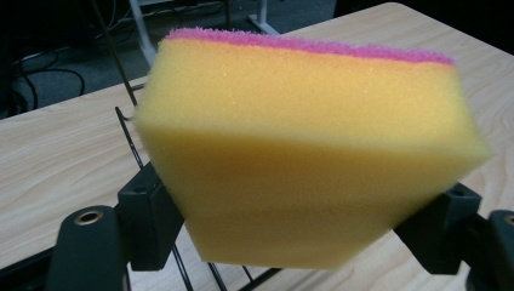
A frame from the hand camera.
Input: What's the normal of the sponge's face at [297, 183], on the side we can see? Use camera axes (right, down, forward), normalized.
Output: x=-0.06, y=0.80, z=-0.60
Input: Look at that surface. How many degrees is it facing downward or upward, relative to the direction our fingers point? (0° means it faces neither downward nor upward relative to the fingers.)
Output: Downward by 36°
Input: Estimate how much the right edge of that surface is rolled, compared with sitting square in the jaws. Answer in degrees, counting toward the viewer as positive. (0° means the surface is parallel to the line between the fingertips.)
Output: 3
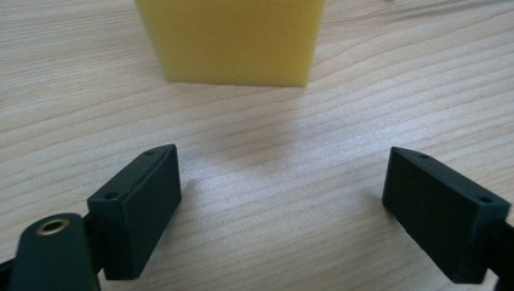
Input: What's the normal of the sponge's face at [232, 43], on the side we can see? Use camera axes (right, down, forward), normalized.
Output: x=-0.05, y=0.87, z=-0.49
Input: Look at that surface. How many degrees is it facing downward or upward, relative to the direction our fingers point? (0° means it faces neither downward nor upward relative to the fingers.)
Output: Downward by 43°
